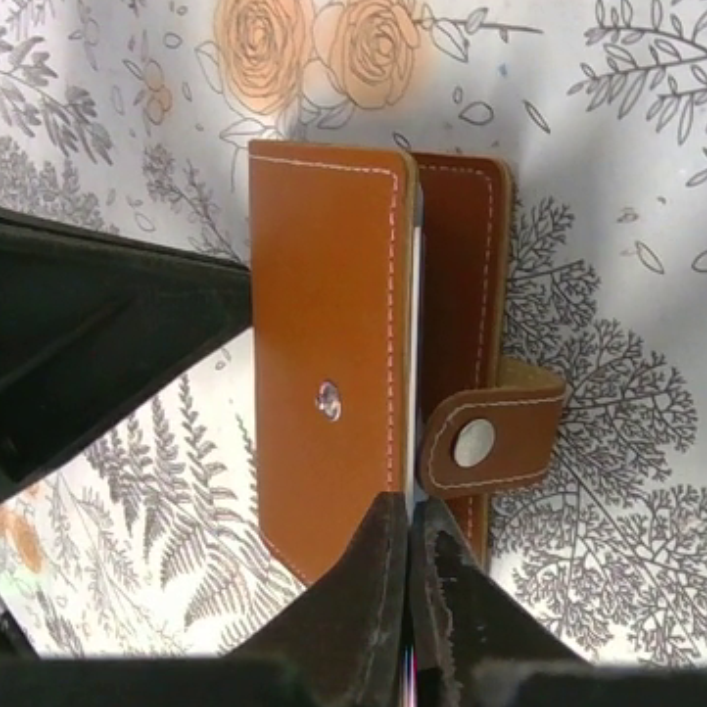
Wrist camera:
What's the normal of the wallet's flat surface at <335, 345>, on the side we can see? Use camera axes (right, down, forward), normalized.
x=-0.85, y=0.13, z=-0.51
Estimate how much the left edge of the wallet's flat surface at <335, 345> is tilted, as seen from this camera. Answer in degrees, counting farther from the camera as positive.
60
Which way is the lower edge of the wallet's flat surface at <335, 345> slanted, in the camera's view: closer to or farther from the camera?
farther
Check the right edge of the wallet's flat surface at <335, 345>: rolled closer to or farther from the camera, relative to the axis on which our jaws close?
closer
